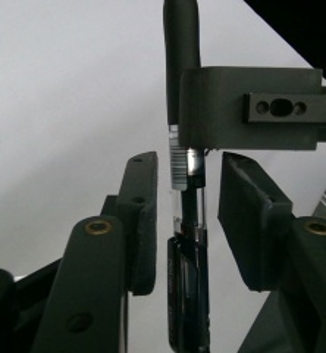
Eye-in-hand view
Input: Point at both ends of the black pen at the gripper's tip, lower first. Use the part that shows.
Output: [194, 352] and [173, 0]
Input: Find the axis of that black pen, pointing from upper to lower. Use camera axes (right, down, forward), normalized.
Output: x=0.07, y=0.99, z=0.11
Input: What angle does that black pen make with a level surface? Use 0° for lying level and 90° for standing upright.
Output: 25 degrees.
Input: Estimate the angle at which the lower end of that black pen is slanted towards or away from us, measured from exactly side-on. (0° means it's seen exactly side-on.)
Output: 9 degrees away from us.
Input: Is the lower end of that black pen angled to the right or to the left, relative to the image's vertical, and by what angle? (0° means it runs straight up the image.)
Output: 4 degrees to the right.
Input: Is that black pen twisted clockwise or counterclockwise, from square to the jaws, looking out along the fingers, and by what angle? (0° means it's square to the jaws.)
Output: 4 degrees counterclockwise.
